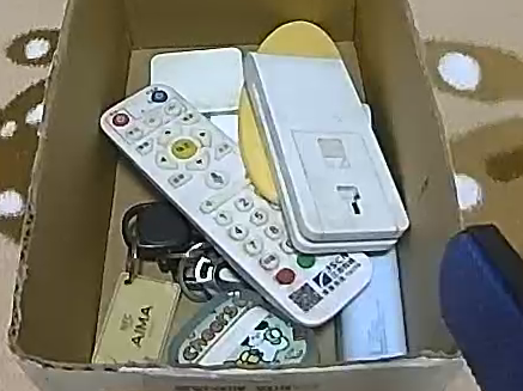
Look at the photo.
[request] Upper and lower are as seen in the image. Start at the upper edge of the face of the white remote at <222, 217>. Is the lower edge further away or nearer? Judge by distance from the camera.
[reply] Nearer
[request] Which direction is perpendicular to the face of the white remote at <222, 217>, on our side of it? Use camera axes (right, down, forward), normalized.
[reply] [0.03, -0.56, -0.83]
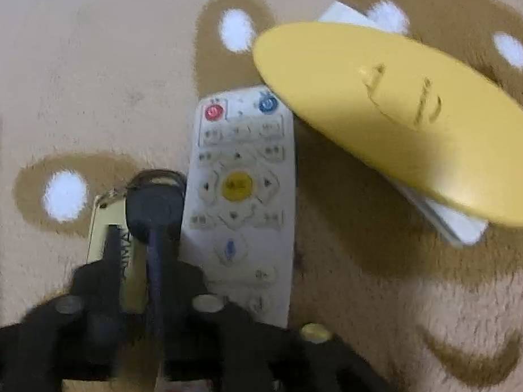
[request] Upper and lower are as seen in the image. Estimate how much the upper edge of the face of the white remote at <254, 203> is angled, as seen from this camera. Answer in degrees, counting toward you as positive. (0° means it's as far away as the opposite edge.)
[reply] -19
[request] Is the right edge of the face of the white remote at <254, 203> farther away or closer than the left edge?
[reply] Closer
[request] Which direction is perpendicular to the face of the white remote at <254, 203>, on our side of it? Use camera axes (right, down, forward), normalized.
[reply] [-0.14, -0.34, -0.93]
